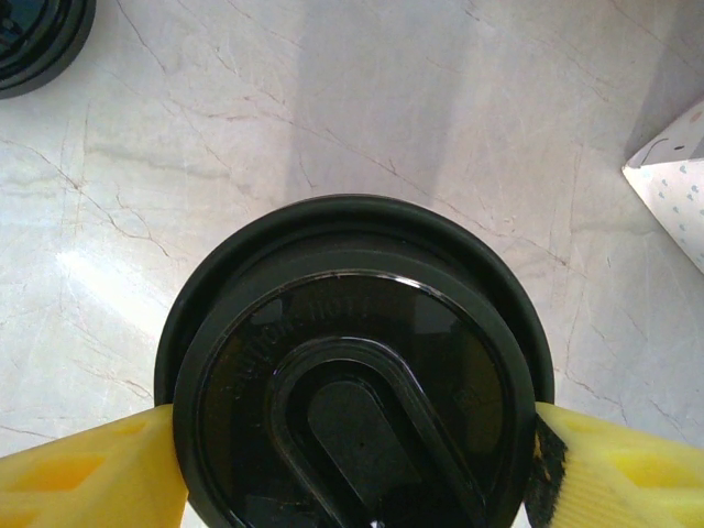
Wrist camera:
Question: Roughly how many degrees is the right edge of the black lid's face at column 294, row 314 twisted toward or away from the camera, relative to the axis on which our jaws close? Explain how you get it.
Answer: Normal (right, down, forward): x=0.01, y=0.13, z=-0.99
Line between the fingertips: x=1.00, y=-0.01, z=0.00
Result: 1 deg away

